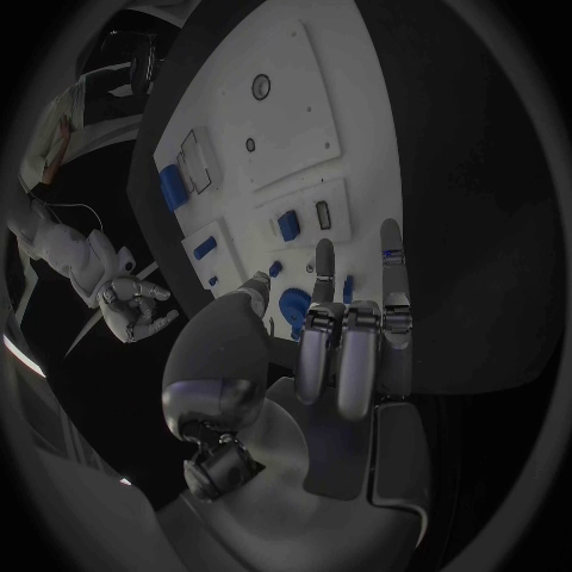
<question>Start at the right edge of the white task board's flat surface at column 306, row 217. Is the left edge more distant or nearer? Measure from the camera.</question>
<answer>more distant</answer>
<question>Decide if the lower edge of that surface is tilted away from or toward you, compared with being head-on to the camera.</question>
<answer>away</answer>
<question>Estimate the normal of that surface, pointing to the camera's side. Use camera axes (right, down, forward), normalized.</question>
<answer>[-0.45, 0.62, -0.64]</answer>
